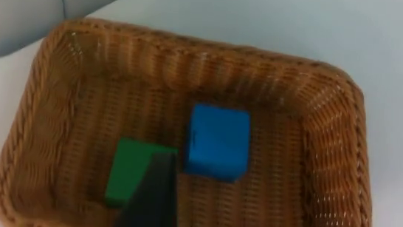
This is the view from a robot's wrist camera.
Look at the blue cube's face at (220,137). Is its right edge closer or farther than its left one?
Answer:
farther
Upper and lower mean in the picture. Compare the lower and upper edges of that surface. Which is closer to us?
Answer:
the lower edge
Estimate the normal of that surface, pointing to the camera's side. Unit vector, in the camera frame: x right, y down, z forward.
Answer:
[0.17, -0.38, -0.91]
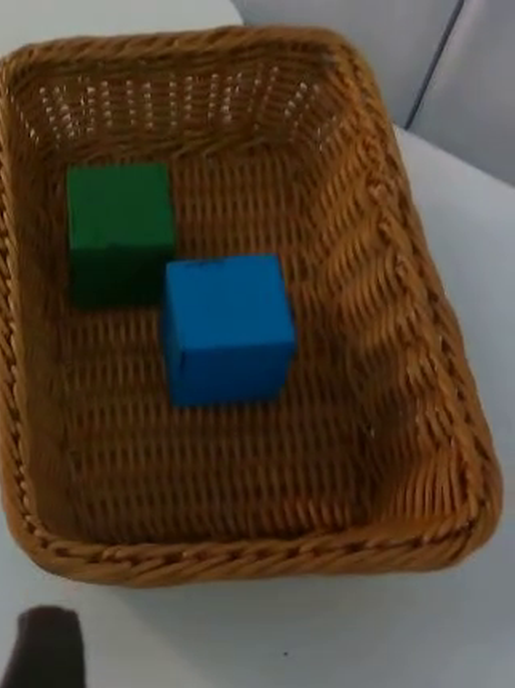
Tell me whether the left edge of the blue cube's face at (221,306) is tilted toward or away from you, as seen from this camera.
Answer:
toward me
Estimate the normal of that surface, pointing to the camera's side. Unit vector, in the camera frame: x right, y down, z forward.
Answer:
[0.17, -0.54, -0.82]
